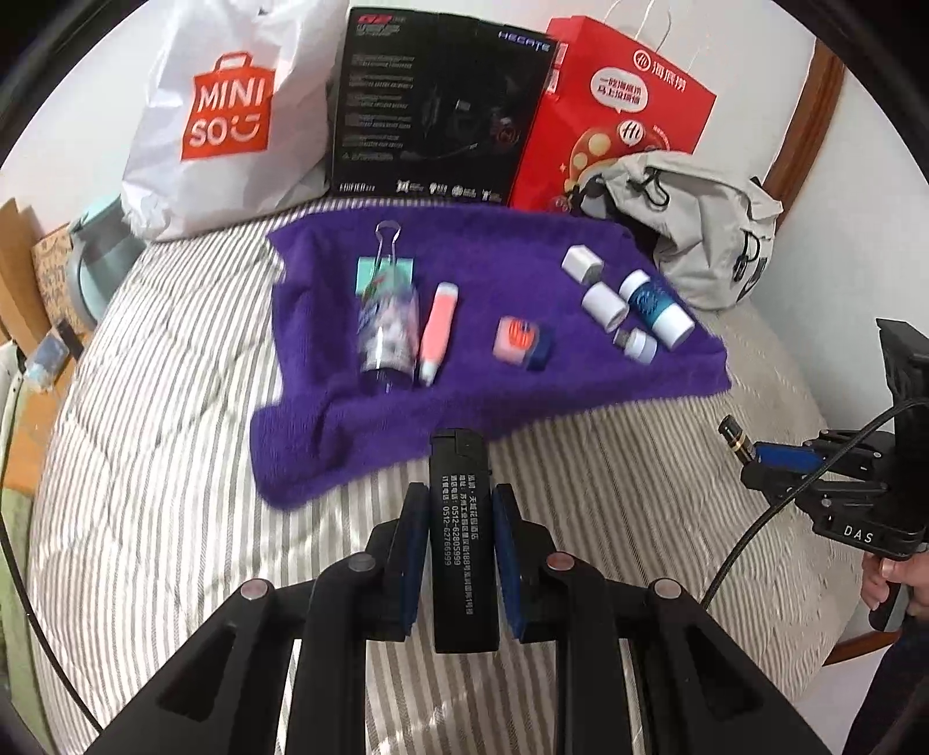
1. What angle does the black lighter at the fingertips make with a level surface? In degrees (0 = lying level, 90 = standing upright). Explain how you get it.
Ends: upper (458, 429); lower (464, 652)
Axis, lower to upper (right, down, forward): (-0.03, -0.83, 0.56)
Up: (0.19, -0.62, -0.76)
Result: 4 degrees
